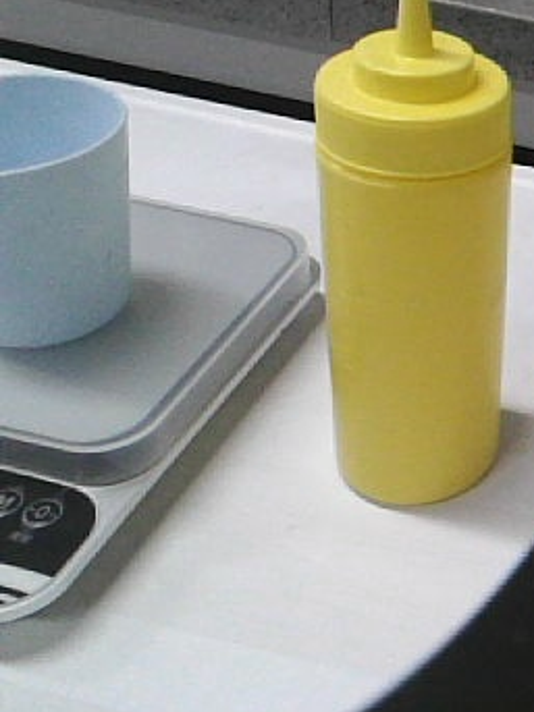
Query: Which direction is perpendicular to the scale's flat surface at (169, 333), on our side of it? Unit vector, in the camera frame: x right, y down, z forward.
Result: [-0.12, -0.75, -0.64]
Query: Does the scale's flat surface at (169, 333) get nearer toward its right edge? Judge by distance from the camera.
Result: yes
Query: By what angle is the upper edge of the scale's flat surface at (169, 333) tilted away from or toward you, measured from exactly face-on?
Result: 51 degrees away
